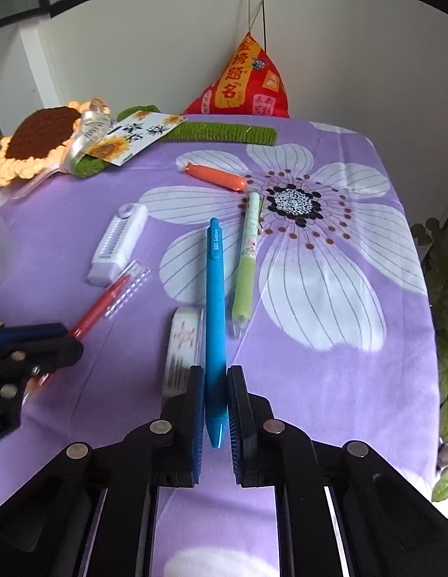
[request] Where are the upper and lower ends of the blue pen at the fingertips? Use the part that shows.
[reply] (215, 218) and (215, 448)
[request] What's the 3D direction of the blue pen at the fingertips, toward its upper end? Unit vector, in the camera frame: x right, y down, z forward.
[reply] (-0.02, -0.79, 0.62)
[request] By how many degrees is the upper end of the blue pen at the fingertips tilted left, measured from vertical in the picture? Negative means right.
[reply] 0
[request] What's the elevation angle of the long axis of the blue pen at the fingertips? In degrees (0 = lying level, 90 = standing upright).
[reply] 3°
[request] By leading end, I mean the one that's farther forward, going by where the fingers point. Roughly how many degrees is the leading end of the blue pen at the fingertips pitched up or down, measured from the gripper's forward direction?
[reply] 40° up
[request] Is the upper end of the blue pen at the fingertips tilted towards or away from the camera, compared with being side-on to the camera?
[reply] away from the camera
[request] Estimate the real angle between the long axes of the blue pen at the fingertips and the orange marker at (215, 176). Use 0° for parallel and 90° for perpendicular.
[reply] 52°
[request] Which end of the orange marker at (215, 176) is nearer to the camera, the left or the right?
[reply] the right end
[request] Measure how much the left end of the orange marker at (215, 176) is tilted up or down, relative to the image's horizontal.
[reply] 17° up
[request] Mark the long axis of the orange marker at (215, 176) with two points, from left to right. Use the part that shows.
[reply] (184, 167) and (246, 186)
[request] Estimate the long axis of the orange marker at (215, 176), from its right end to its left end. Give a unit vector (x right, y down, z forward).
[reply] (-0.80, -0.46, 0.39)
